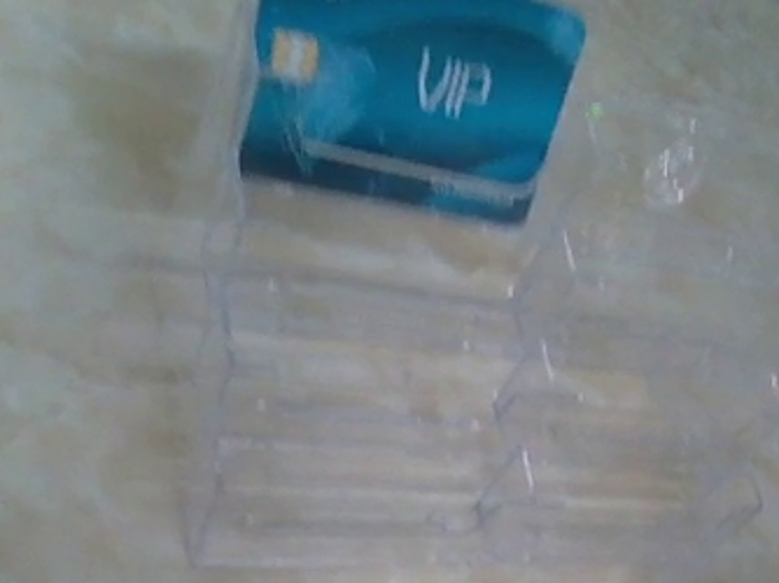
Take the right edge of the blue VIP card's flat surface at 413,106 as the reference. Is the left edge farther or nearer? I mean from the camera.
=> Nearer.
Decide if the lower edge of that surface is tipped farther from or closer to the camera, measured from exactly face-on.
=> Farther from the camera.
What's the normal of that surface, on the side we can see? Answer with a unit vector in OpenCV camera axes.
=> x=0.39, y=0.29, z=-0.88
